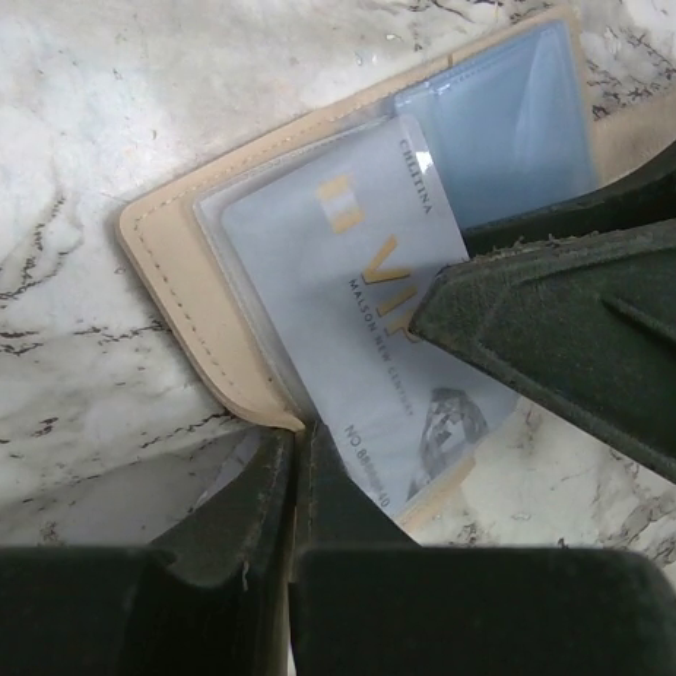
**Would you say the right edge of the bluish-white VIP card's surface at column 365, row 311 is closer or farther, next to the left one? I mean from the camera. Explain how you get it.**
Normal (right, down, forward): [0.51, 0.14, -0.85]
Result: Farther

